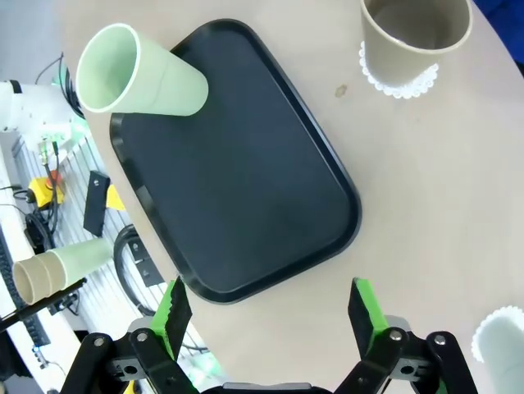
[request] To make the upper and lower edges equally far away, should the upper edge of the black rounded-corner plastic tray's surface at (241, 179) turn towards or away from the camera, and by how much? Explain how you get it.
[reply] Normal (right, down, forward): [-0.29, 0.14, -0.95]
Result: Turn it away from the camera by 5 degrees
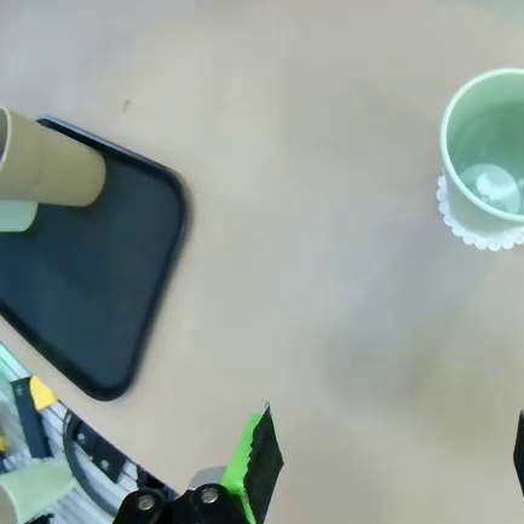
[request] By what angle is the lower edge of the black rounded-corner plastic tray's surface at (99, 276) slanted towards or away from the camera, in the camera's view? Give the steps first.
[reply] Normal (right, down, forward): [-0.38, -0.05, -0.93]
Result: Towards by 1 degree
